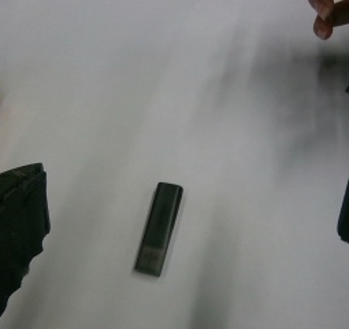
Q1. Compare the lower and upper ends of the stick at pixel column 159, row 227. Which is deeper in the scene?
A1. Upper.

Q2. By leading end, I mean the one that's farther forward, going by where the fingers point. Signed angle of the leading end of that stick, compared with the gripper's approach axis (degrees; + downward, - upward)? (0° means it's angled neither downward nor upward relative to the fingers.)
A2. -40

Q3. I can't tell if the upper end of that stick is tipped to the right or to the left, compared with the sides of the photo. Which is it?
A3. Right.

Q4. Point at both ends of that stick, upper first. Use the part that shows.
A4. column 171, row 183 and column 147, row 274

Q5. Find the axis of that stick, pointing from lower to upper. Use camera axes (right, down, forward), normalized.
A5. x=0.22, y=-0.82, z=0.53

